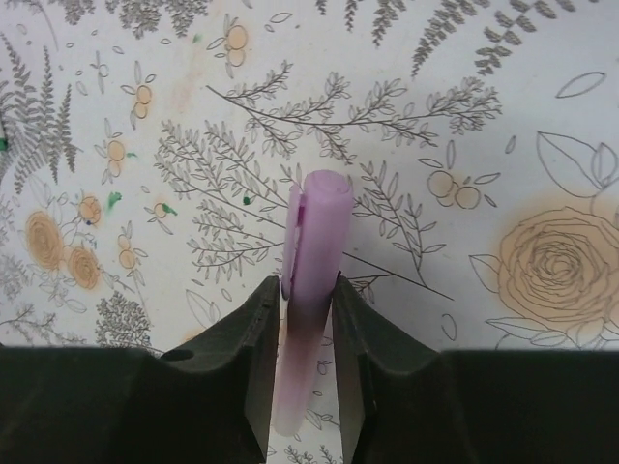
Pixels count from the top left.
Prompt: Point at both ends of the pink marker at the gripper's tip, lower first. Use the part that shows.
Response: column 287, row 436 and column 323, row 169

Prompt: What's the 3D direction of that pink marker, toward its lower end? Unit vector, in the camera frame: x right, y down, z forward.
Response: (-0.11, 0.86, 0.49)

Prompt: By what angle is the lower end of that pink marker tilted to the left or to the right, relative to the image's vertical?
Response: Left by 8°

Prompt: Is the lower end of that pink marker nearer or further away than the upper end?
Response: Further away

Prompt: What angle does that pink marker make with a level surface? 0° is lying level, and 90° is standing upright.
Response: 14°

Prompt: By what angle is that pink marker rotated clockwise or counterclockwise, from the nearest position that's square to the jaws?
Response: CW by 7°

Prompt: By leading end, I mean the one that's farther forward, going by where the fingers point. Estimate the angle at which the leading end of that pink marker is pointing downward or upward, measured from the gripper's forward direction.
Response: Up by 70°

